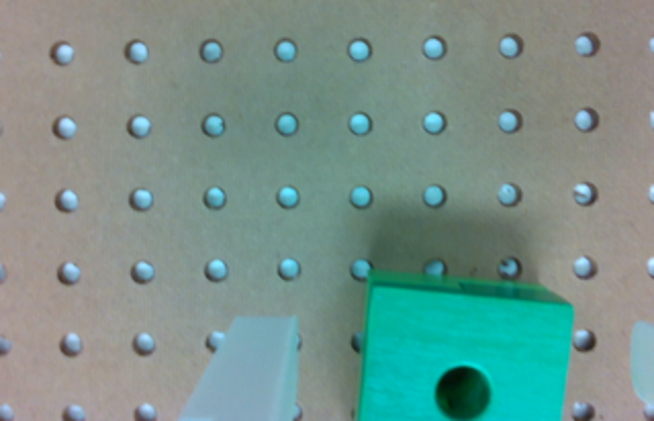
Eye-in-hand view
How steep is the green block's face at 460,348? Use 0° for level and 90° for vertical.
0 deg
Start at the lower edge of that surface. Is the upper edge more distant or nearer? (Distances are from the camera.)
nearer
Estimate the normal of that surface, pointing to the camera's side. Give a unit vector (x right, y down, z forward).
[-0.02, 0.11, -0.99]
